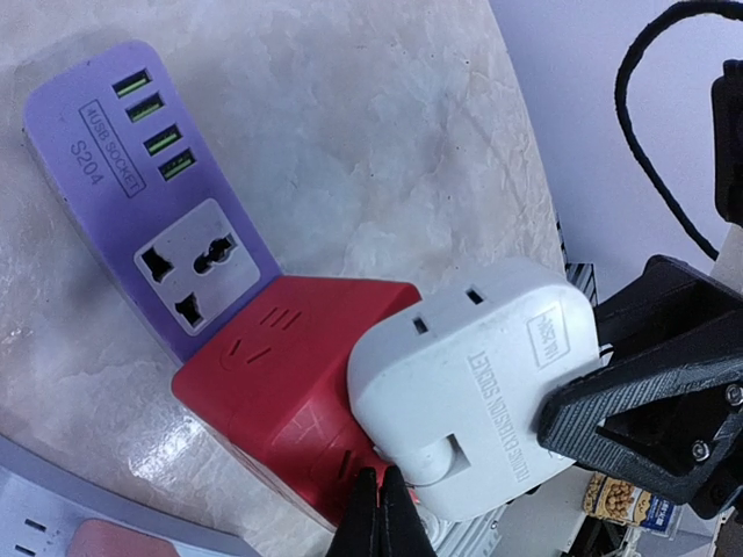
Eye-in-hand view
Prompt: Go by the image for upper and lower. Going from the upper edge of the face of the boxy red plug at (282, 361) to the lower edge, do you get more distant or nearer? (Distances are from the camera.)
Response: Nearer

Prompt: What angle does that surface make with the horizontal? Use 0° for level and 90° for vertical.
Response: 89°

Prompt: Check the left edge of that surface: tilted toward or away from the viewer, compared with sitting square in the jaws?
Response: Away

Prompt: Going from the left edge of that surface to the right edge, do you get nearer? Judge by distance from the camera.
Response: Yes

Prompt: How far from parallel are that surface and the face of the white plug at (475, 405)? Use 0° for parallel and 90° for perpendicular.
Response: 85°

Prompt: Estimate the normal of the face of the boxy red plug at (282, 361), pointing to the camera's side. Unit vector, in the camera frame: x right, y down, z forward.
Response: (-0.39, -0.80, -0.46)

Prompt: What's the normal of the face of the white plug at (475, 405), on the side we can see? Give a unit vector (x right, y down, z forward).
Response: (0.11, 0.37, -0.92)

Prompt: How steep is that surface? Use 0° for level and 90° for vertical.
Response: 40°

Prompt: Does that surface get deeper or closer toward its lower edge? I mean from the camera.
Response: Deeper

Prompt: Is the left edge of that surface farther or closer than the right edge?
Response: Closer

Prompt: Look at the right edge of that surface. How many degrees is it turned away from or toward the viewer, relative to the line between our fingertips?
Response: 6° away

